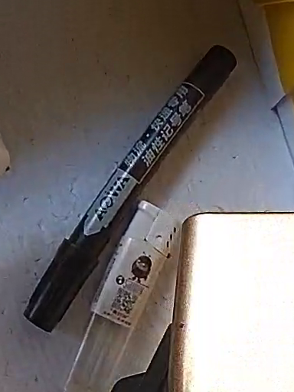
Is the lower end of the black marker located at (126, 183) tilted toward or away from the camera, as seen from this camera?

Toward the camera.

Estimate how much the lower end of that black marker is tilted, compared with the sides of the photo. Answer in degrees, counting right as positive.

-35

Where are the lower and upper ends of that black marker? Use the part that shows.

(36, 325) and (227, 48)

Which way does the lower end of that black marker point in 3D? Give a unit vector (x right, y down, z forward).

(-0.56, 0.81, -0.16)

